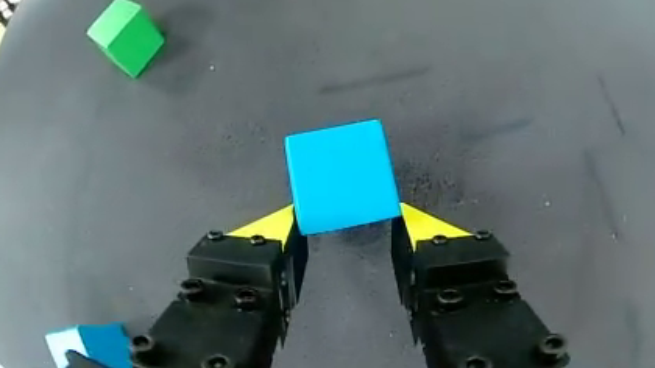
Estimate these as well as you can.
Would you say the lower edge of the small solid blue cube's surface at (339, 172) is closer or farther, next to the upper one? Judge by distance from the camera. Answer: closer
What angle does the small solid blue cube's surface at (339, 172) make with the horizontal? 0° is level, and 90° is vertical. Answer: 2 deg
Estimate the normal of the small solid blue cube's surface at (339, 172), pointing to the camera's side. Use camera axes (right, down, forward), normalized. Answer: (-0.08, -0.23, -0.97)
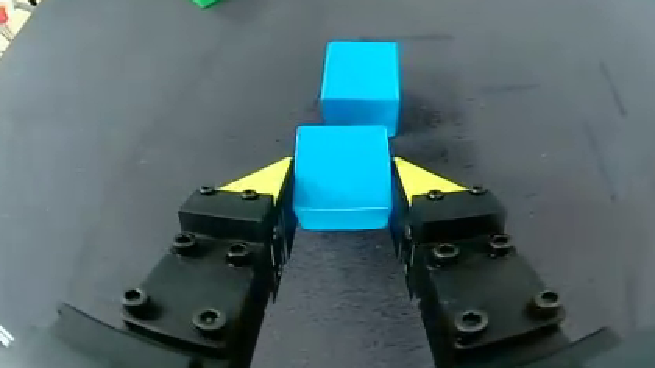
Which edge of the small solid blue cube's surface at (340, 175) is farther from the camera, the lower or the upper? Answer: the upper edge
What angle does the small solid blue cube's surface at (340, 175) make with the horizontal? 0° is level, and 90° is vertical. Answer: 0 deg
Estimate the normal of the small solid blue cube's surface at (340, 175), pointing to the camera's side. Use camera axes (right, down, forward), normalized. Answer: (-0.09, -0.35, -0.93)
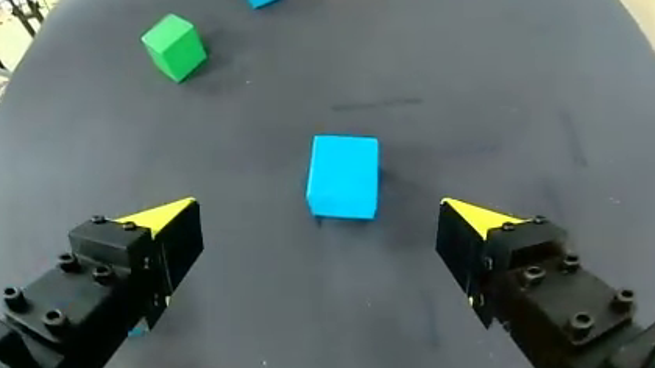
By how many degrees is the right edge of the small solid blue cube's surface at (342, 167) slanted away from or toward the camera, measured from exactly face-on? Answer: 0 deg
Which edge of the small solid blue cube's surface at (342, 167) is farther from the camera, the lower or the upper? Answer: the upper edge
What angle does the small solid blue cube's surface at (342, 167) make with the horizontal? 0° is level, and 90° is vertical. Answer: 2 deg
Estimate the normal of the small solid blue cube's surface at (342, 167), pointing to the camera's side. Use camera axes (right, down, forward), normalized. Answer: (-0.05, -0.32, -0.95)
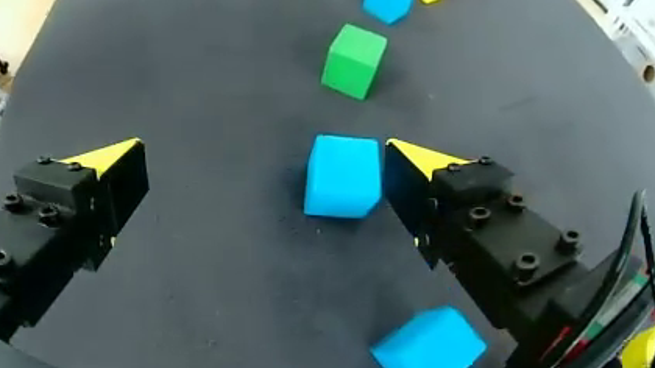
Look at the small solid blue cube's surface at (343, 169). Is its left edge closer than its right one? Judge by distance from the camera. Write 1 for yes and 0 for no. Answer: 1
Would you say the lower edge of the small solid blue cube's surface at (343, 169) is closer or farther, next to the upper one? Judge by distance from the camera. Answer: closer
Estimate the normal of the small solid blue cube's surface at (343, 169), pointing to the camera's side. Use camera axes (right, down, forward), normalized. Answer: (0.19, -0.38, -0.91)
